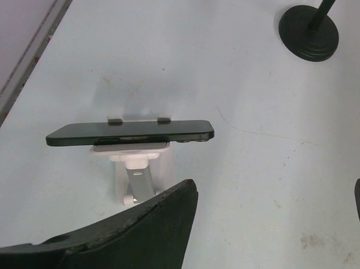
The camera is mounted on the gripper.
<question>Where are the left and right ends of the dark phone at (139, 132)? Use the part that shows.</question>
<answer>(45, 136) and (213, 130)</answer>
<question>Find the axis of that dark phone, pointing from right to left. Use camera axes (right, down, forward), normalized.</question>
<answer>x=-1.00, y=0.05, z=0.00</answer>
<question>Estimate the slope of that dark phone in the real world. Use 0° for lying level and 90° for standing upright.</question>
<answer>0 degrees.</answer>
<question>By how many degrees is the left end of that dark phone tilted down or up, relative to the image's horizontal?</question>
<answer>2 degrees down.</answer>
